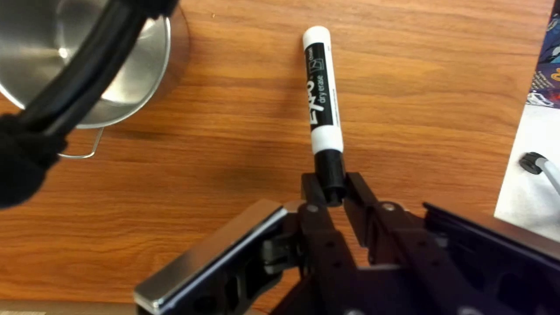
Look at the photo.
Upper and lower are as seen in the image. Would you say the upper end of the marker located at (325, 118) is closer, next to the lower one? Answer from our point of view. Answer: Nope.
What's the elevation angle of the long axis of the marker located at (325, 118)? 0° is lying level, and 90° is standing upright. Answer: 42 deg.
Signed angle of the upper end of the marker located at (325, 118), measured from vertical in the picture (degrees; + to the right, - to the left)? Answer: -5
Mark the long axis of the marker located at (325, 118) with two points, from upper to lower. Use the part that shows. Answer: (317, 26) and (333, 205)
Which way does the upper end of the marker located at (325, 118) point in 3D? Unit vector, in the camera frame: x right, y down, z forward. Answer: [-0.02, -0.90, 0.44]
